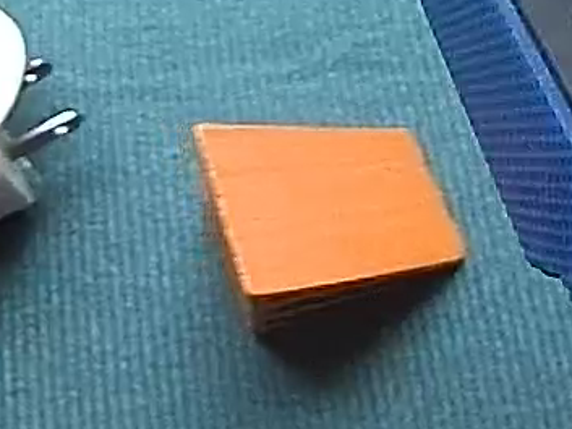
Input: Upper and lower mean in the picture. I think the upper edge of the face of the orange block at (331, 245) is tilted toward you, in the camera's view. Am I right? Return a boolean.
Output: false
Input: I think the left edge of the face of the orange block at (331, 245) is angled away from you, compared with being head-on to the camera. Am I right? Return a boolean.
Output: false
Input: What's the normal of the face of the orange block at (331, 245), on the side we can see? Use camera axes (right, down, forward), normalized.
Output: [0.68, -0.43, -0.60]
